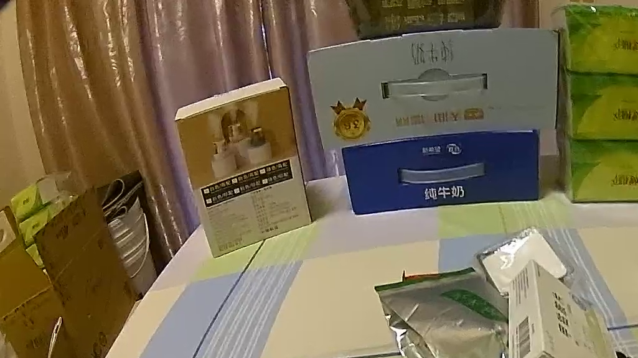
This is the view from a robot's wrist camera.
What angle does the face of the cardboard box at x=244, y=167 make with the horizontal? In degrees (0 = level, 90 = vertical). 89 degrees
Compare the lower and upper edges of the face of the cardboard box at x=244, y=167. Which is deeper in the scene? the lower edge
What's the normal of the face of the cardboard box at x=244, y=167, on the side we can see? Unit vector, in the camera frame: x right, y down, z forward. [0.18, 0.23, -0.96]
